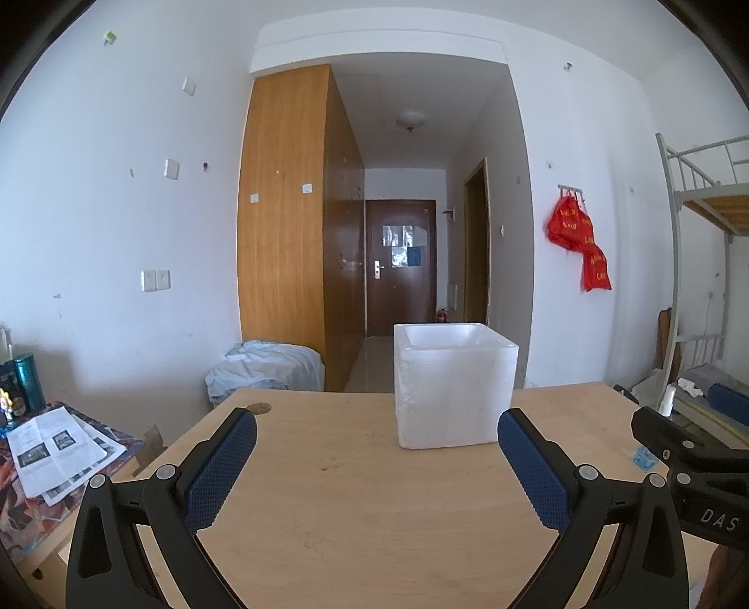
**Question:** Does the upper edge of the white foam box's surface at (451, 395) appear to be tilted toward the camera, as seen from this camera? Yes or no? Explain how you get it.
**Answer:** Normal (right, down, forward): x=0.00, y=0.12, z=-0.99
Result: Yes

